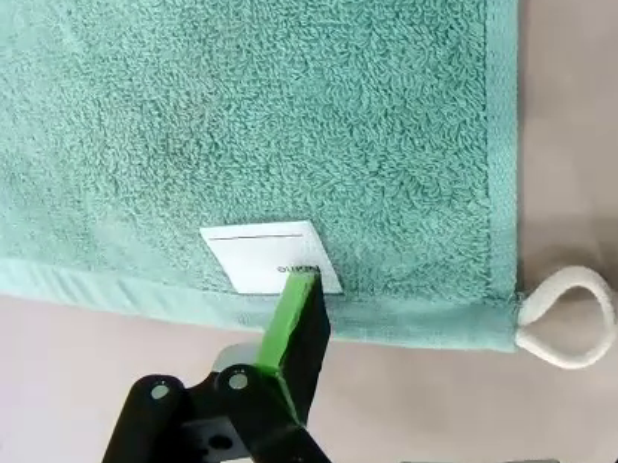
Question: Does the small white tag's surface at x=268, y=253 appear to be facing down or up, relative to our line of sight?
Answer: Down

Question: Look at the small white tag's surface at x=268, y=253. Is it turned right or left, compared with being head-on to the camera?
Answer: Left

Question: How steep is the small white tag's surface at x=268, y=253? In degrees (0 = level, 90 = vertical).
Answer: 0°

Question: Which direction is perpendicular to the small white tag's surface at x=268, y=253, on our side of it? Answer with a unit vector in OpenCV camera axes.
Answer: (-0.28, 0.52, -0.80)

